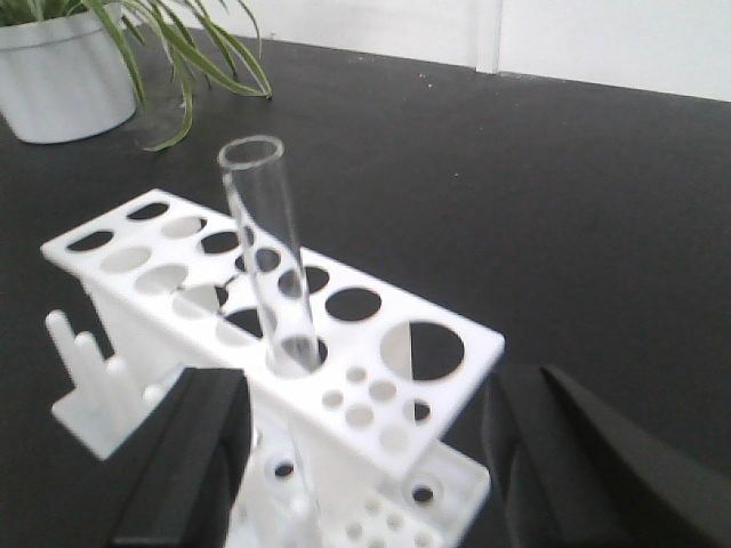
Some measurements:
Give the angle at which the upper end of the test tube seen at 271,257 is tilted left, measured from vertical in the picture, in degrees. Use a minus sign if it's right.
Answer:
13
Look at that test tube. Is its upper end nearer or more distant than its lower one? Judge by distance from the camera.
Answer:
Nearer.
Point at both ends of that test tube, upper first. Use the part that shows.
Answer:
244,137 and 298,376
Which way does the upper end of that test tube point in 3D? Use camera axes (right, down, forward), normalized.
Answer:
x=-0.07, y=-0.76, z=-0.65
